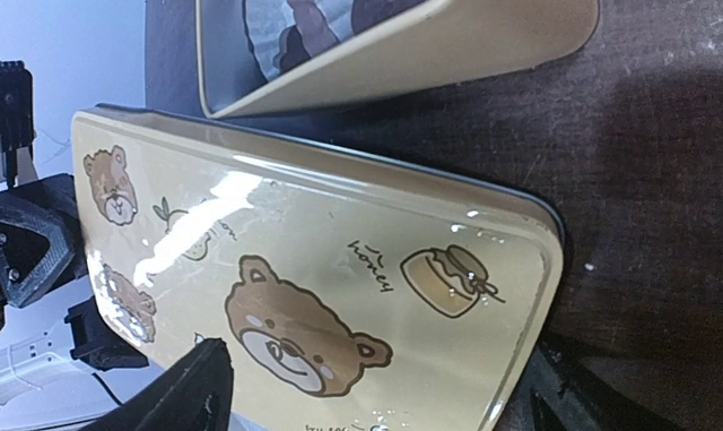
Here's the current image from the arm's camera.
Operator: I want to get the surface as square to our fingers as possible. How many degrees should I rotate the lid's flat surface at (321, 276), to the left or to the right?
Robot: Turn it right by 21°
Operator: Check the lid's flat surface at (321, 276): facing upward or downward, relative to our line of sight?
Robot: Down
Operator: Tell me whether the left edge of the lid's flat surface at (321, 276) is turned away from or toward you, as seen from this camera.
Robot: Away
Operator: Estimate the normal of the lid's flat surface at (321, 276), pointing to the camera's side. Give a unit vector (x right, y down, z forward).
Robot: (-0.37, 0.34, -0.87)
